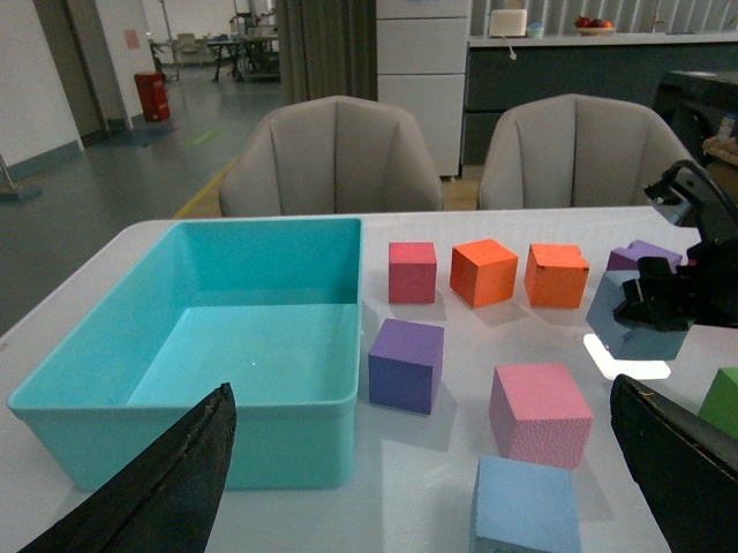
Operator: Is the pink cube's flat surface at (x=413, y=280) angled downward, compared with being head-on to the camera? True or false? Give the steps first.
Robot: Normal (right, down, forward): [-0.03, 0.51, -0.86]
Result: true
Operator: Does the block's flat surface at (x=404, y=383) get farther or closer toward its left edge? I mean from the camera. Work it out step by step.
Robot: Normal (right, down, forward): [-0.27, 0.53, -0.80]
Result: farther
